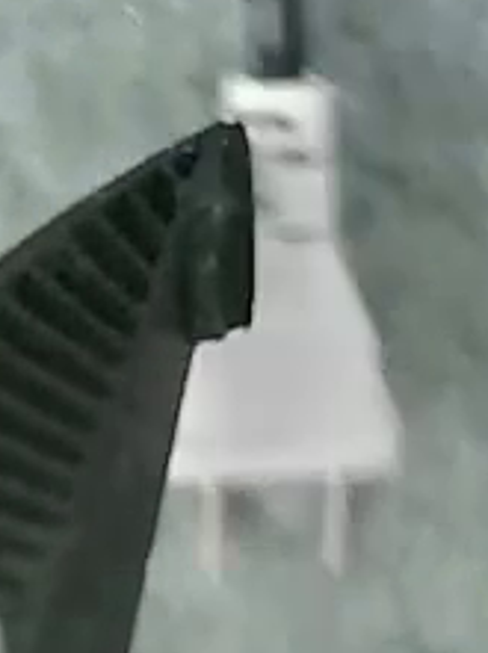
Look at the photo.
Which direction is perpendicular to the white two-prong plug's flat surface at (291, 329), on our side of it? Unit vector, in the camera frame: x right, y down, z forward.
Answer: (0.18, 0.35, -0.92)
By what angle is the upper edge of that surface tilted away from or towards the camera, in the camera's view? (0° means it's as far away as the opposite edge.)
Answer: towards the camera by 21 degrees
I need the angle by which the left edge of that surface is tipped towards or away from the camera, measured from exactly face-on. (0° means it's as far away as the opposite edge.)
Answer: towards the camera by 13 degrees
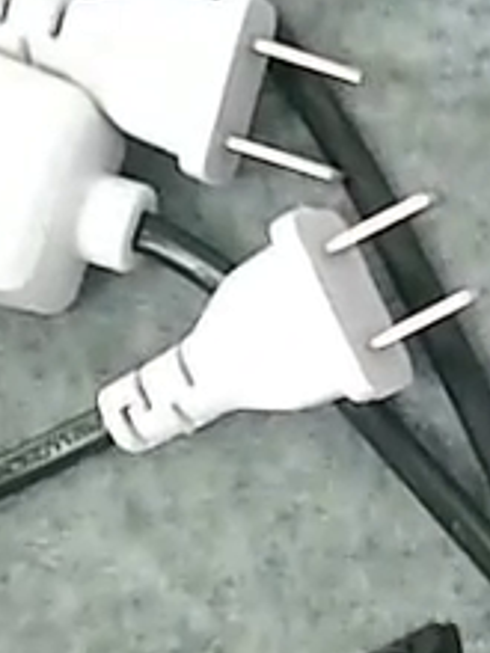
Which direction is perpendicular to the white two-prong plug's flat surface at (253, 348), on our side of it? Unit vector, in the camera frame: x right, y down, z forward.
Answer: (-0.48, 0.24, -0.85)
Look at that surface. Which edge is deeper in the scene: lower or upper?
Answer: the lower edge
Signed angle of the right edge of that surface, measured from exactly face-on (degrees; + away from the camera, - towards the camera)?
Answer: -29
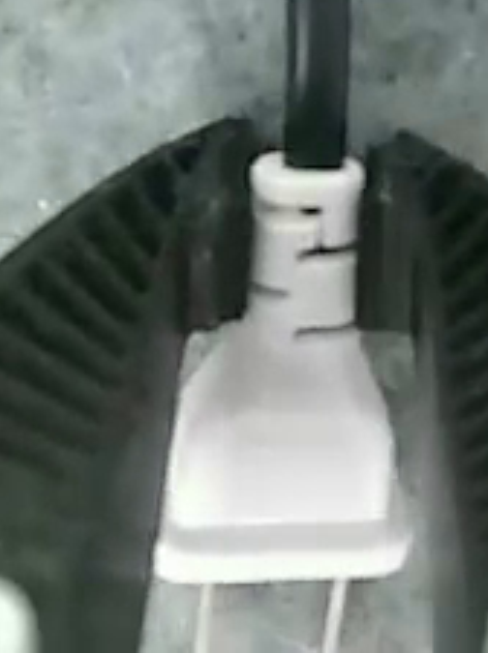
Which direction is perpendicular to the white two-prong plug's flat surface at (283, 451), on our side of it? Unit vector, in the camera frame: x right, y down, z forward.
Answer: (0.02, 0.32, -0.95)
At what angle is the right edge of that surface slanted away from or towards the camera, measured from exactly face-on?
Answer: away from the camera by 3 degrees
